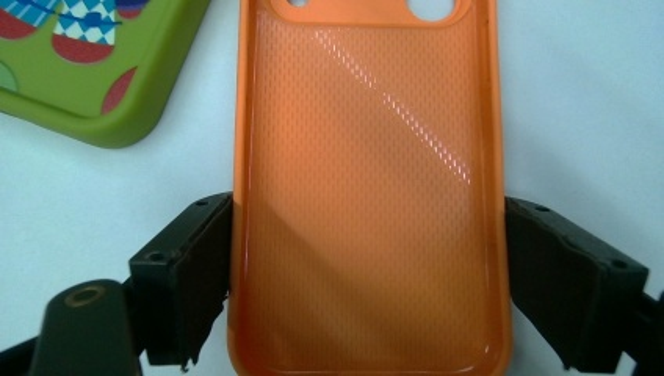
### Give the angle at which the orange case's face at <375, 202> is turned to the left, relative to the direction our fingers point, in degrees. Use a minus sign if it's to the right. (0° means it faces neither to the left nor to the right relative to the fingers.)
1

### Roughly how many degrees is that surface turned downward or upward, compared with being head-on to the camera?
5 degrees up

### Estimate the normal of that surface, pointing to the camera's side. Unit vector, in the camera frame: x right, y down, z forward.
(-0.01, -0.12, -0.99)

